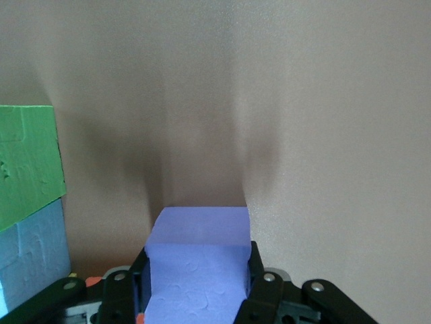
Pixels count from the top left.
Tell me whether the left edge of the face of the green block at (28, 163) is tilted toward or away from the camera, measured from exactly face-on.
Toward
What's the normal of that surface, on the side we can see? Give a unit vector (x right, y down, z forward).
(1.00, -0.03, -0.03)
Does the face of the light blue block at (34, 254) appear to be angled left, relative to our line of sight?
No
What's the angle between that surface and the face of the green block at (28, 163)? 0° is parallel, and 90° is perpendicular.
2 deg
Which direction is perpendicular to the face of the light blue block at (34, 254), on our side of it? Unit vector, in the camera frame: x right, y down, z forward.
(1.00, 0.00, -0.02)
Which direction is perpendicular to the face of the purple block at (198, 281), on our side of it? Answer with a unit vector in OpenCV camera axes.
(-0.03, 0.08, -1.00)
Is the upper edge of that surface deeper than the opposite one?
No
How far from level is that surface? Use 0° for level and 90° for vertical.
8 deg
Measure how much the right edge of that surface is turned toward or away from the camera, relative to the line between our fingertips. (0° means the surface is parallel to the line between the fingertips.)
Toward by 1 deg
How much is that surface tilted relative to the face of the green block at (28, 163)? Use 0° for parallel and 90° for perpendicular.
90 deg
